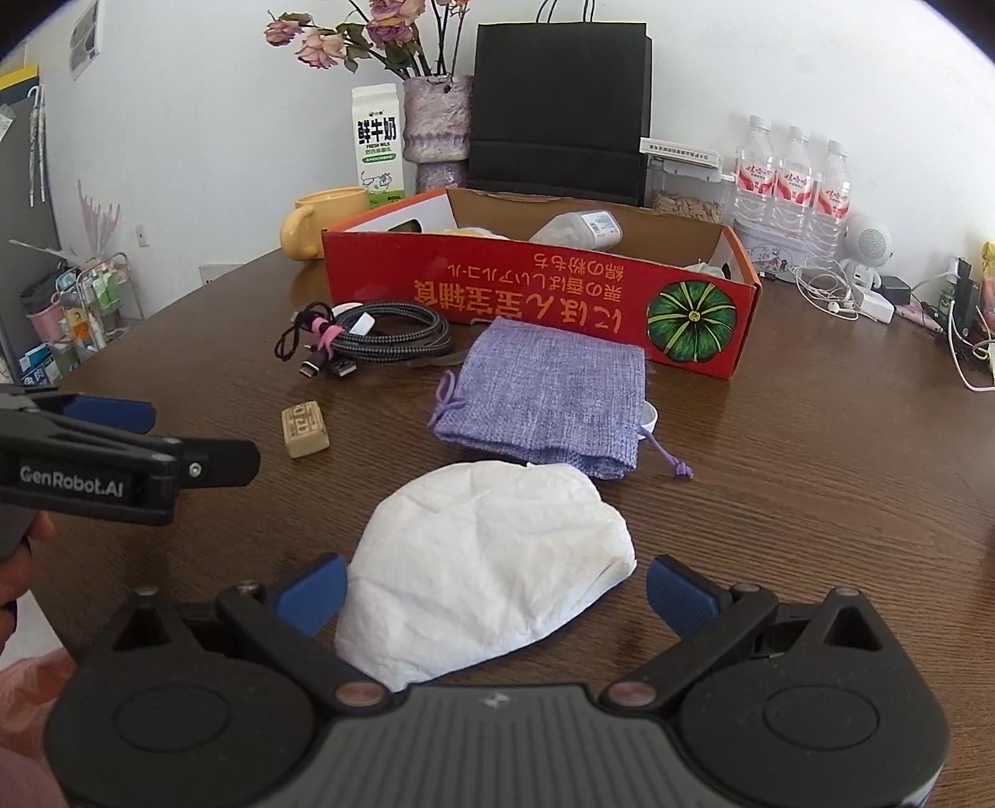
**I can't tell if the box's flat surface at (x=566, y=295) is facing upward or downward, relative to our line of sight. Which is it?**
Down.

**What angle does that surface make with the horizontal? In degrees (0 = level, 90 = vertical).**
87 degrees.

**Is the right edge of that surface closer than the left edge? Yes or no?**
Yes.

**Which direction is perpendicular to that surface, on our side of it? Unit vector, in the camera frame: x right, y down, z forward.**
(-0.35, 0.57, -0.74)

